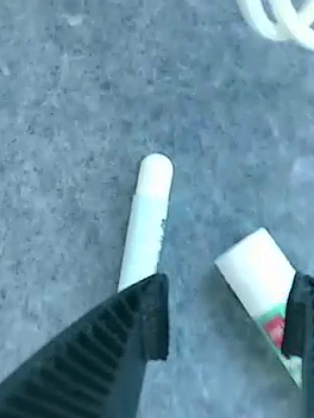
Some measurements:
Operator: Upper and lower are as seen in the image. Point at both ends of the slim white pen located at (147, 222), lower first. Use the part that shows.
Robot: (134, 292) and (159, 153)
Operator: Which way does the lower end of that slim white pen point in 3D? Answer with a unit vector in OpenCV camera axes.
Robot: x=-0.17, y=0.98, z=-0.09
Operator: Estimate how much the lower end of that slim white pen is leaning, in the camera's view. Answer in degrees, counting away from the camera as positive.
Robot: -4
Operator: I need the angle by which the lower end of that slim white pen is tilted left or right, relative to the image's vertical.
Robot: 10° left
